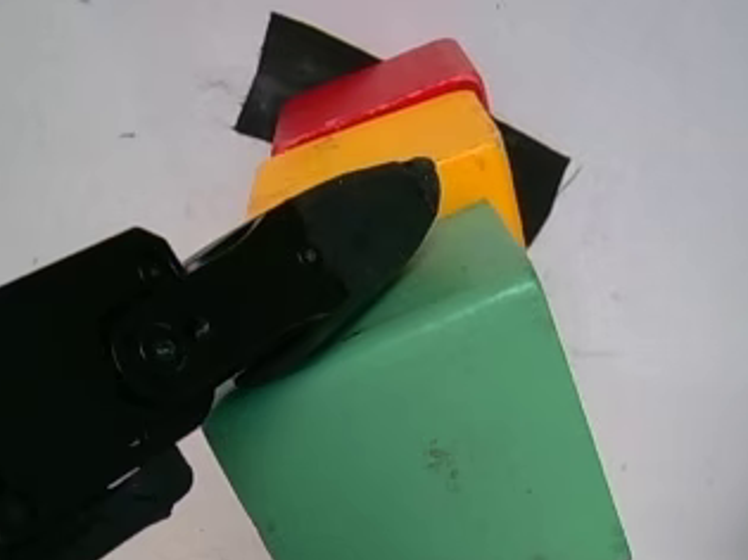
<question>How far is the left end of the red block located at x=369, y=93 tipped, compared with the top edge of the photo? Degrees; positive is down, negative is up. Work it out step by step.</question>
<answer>Ends: left x=267, y=130; right x=476, y=53
Result: 20</answer>
